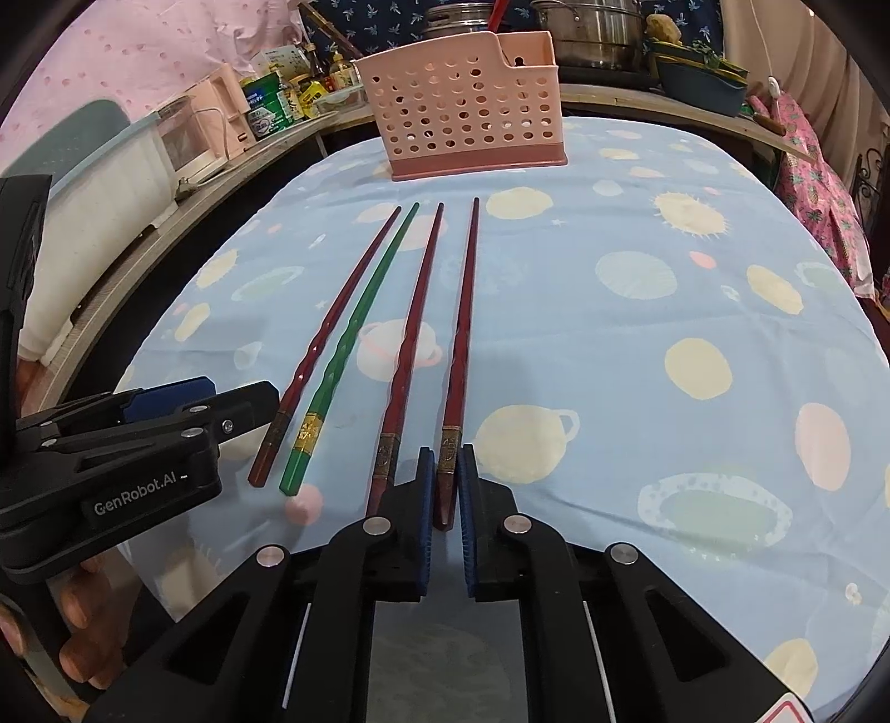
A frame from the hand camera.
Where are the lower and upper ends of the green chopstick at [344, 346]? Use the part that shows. [286, 495] and [417, 204]
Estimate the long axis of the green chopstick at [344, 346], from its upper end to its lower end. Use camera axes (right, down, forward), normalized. (-0.19, 0.79, -0.58)
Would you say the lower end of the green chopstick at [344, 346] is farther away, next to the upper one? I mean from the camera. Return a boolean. false
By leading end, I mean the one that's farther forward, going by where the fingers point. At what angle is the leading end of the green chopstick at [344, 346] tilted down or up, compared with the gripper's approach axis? up by 41°
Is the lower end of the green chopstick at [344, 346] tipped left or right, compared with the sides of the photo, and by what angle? left by 24°
